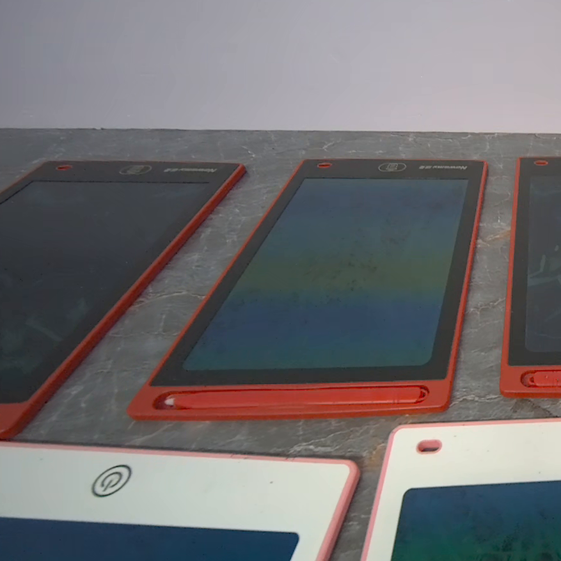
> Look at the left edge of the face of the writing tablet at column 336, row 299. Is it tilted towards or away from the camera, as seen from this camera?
away from the camera
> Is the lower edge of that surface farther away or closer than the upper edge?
closer
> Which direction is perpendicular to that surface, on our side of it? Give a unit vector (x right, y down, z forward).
[-0.38, -0.75, -0.54]
